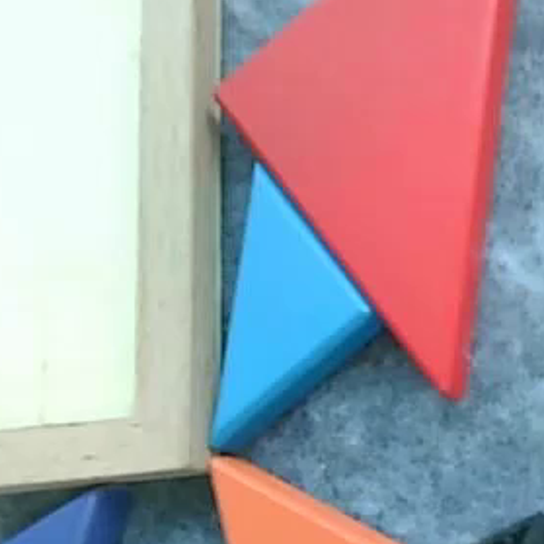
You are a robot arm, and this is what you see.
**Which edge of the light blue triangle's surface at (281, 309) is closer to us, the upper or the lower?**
lower

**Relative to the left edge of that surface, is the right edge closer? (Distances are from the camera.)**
yes

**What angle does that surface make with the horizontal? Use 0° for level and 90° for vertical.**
5 deg

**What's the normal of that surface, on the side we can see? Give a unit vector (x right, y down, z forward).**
(-0.55, -0.24, -0.80)

